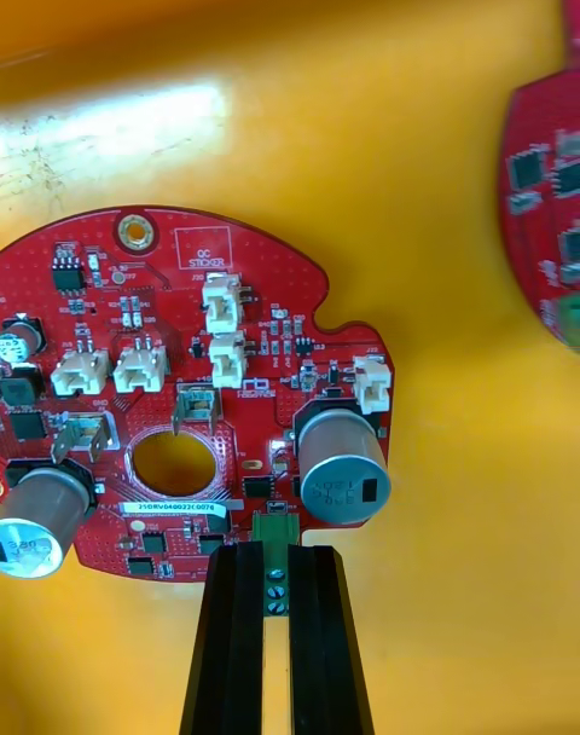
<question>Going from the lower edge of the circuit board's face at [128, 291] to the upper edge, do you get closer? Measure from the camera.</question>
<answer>Yes.</answer>
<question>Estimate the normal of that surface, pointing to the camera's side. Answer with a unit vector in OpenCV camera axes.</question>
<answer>[0.03, 0.41, -0.91]</answer>
